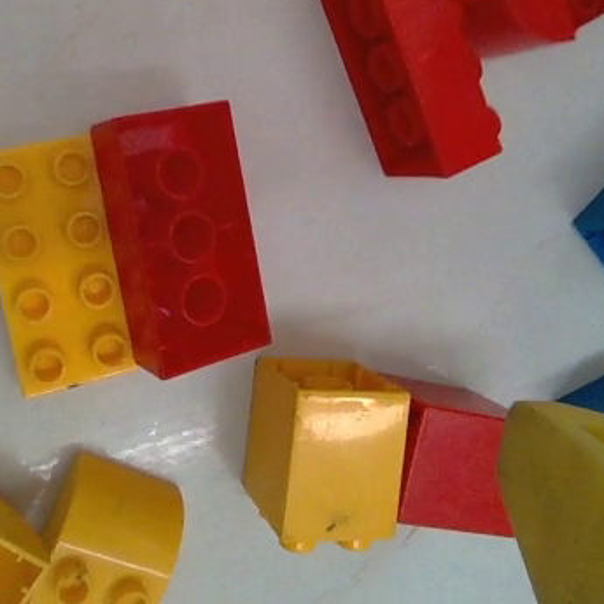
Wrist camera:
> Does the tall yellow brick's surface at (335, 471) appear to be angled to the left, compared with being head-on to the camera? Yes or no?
No.
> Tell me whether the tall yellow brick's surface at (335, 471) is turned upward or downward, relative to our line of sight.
Down.
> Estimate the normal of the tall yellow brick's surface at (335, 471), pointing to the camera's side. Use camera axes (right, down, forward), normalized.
[0.38, 0.18, -0.91]
